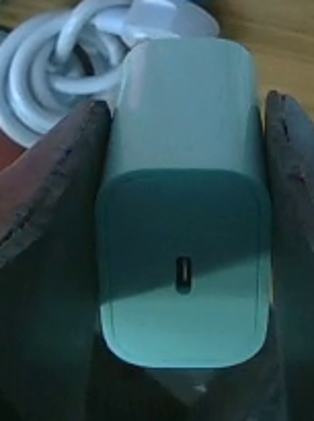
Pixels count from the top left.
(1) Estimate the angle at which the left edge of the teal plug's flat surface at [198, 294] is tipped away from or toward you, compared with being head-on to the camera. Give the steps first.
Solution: Normal (right, down, forward): [-0.07, 0.61, -0.79]
Result: 2 degrees away
